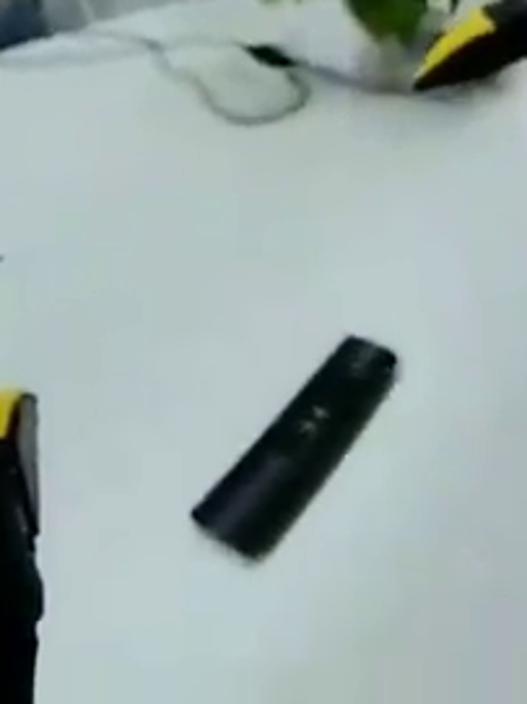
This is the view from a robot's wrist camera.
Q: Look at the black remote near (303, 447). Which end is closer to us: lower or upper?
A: the lower end
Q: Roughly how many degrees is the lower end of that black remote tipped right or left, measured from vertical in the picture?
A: 39° left
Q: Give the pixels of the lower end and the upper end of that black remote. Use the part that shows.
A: (220, 543) and (382, 345)
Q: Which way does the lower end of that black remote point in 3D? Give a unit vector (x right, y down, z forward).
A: [-0.60, 0.63, -0.49]
